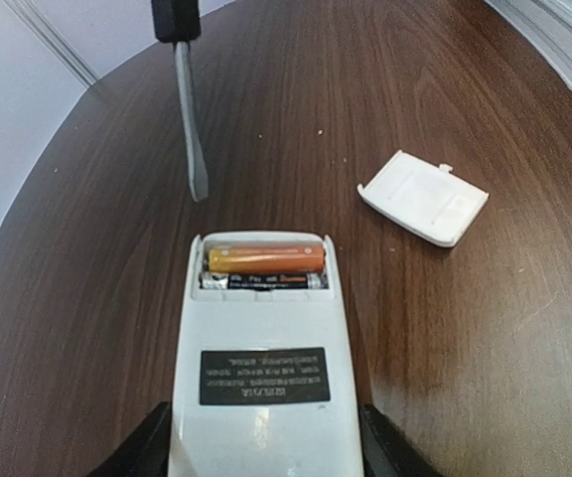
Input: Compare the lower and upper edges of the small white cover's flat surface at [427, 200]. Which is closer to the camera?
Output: Lower
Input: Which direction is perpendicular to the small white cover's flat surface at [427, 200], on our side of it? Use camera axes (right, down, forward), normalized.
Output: [-0.34, -0.55, -0.76]
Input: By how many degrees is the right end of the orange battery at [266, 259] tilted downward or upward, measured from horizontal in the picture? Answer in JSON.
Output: {"direction": "up", "degrees": 1}
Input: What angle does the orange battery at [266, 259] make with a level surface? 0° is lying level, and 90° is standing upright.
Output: 25 deg
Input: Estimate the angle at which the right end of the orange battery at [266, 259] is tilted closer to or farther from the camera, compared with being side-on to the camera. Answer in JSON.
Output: {"direction": "none", "degrees": 0}
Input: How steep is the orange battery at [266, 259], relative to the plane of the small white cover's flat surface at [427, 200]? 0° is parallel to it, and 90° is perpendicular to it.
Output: 22 deg
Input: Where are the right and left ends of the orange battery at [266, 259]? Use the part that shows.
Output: [324, 257] and [208, 260]
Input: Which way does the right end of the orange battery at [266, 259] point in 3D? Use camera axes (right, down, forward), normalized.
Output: [1.00, -0.02, 0.07]
